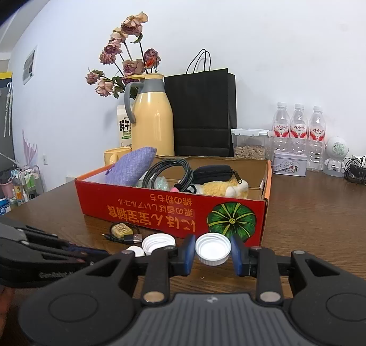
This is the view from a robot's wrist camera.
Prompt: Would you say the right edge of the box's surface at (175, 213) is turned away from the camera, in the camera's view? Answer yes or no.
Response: No.

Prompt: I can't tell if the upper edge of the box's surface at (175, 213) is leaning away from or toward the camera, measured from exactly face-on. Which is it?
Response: Toward the camera.

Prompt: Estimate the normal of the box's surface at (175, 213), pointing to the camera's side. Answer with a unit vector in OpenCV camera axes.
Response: (-0.41, 0.31, -0.86)

